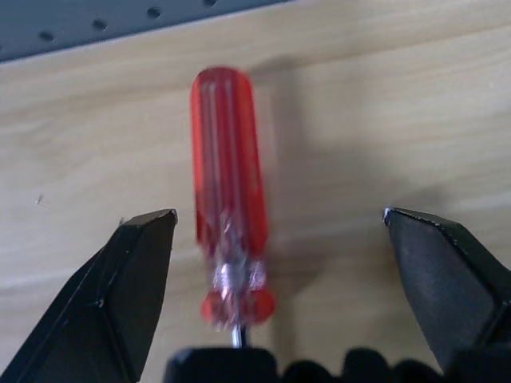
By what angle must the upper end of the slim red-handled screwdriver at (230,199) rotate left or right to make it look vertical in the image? Turn it 6° right.
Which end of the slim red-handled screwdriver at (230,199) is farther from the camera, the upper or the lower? The upper end.
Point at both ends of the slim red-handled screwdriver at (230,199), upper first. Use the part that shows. (217,66) and (244,334)
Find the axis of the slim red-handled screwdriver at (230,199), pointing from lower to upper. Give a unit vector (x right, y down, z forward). x=-0.11, y=-0.97, z=0.21
